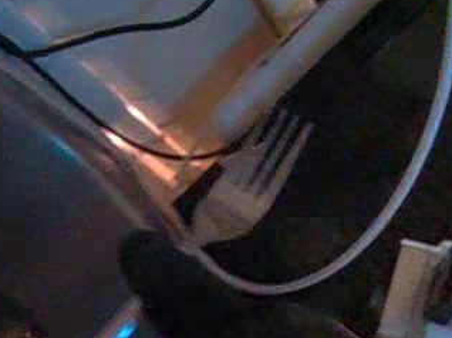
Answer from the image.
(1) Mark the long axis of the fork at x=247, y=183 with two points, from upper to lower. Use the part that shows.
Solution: x=294, y=113 and x=204, y=247
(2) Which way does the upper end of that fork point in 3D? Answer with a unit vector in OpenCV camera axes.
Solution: (0.55, -0.83, 0.08)
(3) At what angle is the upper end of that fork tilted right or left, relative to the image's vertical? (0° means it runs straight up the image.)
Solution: Right by 34°.
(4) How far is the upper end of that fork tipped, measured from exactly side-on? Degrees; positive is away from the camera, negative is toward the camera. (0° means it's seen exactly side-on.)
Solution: 4
